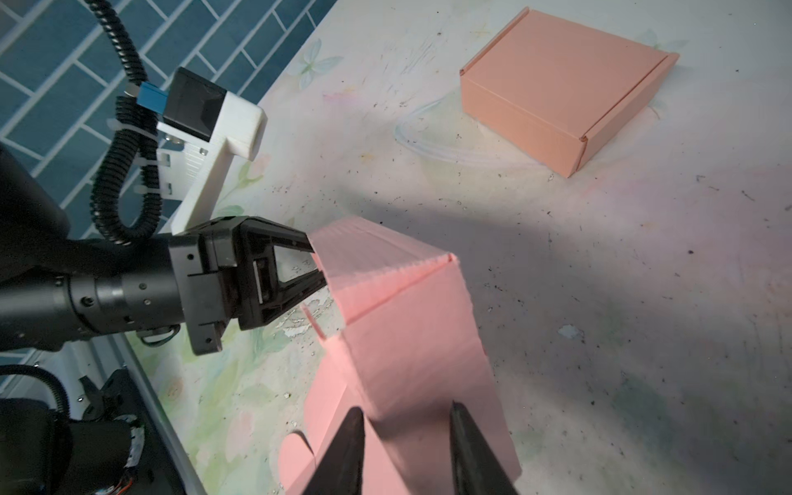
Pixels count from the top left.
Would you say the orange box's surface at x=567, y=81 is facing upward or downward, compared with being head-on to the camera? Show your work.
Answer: Normal (right, down, forward): x=-0.34, y=-0.39, z=-0.85
Result: upward
